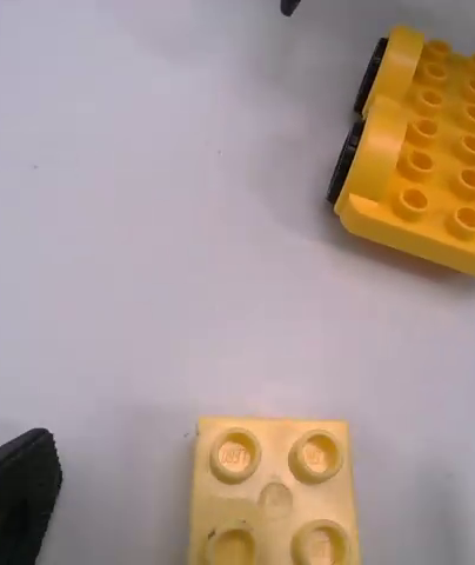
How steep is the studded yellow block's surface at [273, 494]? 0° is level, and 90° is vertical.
0 degrees

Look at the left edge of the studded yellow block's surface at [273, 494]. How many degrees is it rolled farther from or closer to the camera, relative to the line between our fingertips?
closer by 10 degrees

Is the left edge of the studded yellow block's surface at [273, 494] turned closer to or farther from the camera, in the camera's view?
closer

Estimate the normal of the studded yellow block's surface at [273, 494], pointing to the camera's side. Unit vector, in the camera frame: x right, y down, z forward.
(0.11, -0.49, -0.86)

